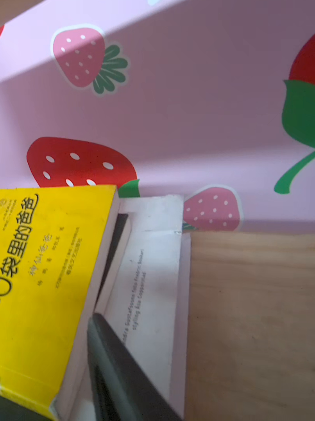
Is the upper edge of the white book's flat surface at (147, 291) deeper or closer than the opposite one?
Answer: Deeper.
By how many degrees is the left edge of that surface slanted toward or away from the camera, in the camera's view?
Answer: Away from the camera by 7°.
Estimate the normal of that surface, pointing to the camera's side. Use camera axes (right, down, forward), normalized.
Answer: [-0.11, -0.77, -0.63]
